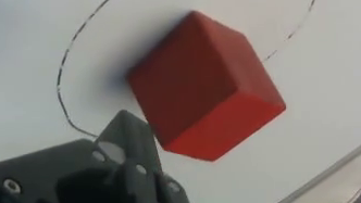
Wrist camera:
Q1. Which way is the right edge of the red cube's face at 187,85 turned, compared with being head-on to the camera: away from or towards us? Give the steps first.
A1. Normal (right, down, forward): (-0.62, -0.15, -0.77)
Result: towards

